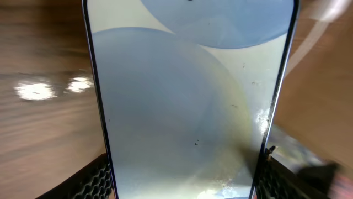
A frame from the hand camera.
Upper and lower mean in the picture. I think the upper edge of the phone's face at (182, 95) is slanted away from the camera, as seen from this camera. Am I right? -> No.
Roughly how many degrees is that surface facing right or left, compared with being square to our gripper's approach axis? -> 0 deg.
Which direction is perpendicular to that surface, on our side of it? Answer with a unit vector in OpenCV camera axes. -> (-0.01, 0.36, -0.93)
